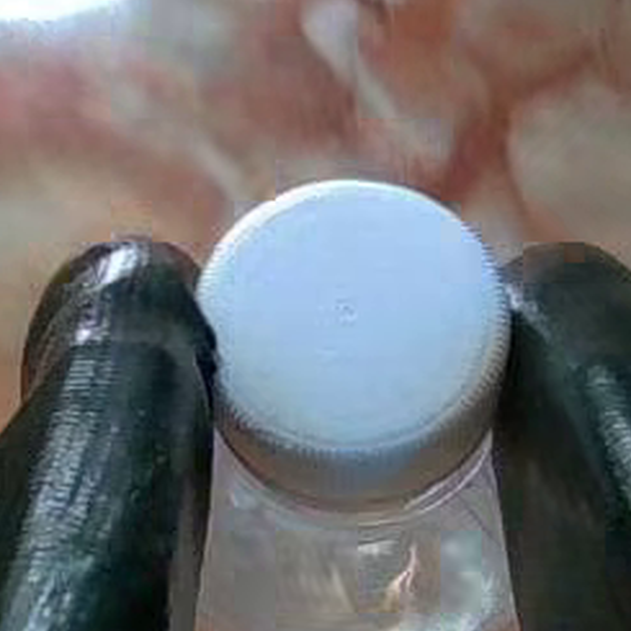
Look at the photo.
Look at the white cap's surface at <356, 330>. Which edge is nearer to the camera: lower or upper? lower
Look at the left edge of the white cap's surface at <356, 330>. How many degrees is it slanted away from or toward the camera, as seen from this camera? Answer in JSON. {"direction": "away", "degrees": 4}
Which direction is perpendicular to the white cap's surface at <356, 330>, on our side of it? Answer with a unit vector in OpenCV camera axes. [-0.09, -0.54, -0.84]
